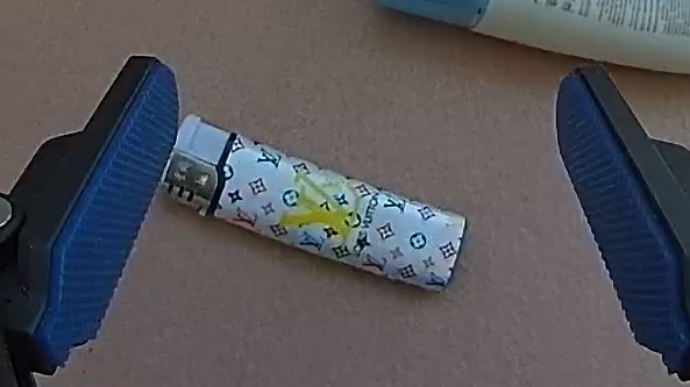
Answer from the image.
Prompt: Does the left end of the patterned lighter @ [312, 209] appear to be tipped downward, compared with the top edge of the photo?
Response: nope

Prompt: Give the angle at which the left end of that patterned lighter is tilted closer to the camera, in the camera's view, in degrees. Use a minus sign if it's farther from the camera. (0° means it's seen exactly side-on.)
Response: 6

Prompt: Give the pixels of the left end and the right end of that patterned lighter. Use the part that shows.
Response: [169, 152] and [457, 258]

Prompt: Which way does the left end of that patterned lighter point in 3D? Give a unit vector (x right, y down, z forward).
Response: (-0.93, -0.35, -0.13)

